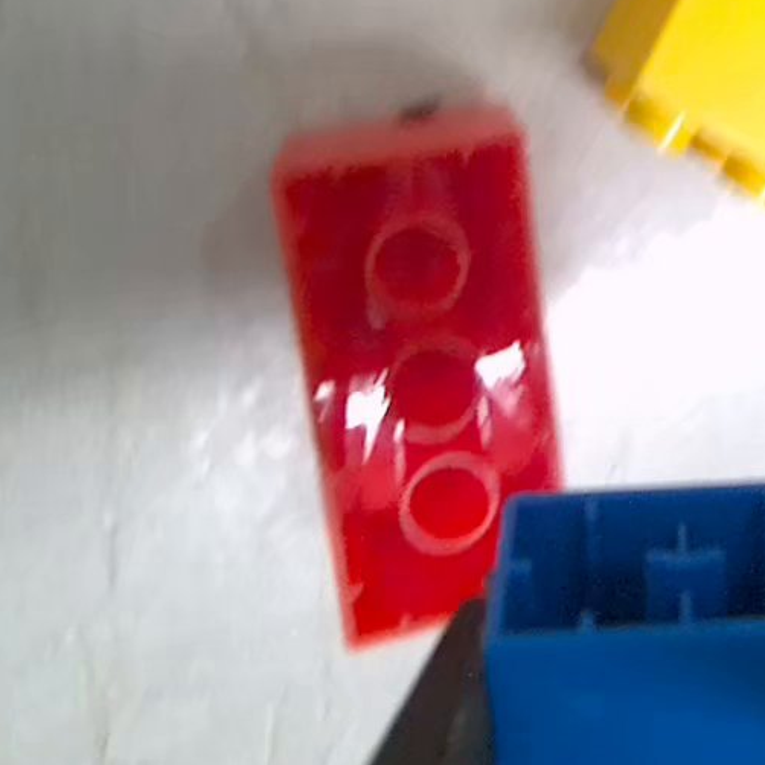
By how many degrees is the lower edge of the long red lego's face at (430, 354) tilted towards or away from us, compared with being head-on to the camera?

22° away.

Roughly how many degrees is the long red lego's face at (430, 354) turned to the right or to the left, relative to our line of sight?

3° right.

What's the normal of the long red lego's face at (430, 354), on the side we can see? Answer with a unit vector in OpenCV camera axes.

[0.00, 0.40, -0.92]

